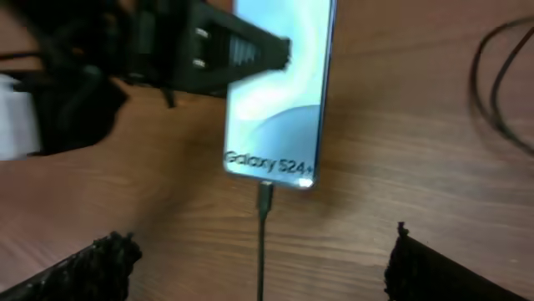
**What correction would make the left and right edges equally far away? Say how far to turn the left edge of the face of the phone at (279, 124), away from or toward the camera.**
Turn it 19° toward the camera

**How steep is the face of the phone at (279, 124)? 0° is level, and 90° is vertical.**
19°

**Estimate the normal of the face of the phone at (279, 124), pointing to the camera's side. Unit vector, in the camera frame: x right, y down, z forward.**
[-0.37, 0.02, -0.93]

